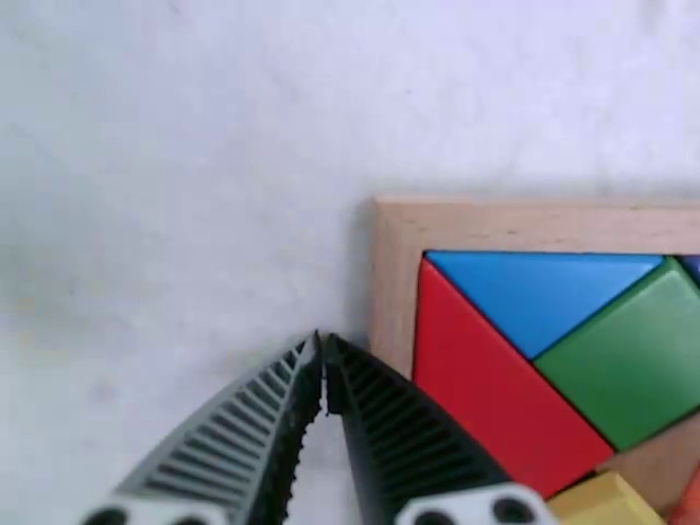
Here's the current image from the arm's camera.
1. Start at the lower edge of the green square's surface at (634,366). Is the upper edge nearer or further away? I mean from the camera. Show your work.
Normal (right, down, forward): x=-0.05, y=0.32, z=-0.94
Result: Nearer
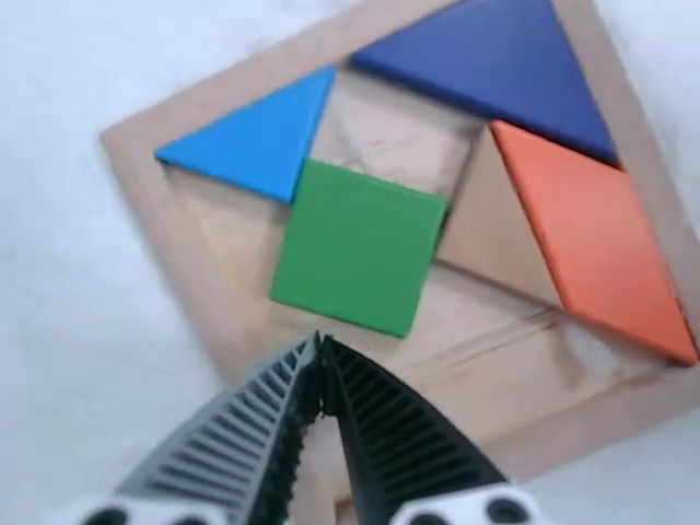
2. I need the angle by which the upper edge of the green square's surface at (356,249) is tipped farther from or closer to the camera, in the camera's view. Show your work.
Normal (right, down, forward): x=-0.02, y=0.10, z=-0.99
Result: Closer by 4°
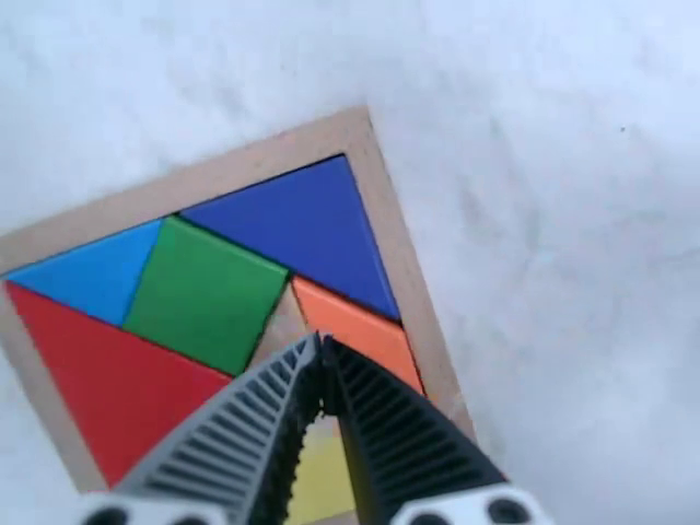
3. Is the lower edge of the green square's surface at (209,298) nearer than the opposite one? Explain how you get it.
Normal (right, down, forward): x=0.00, y=0.23, z=-0.97
Result: Nope
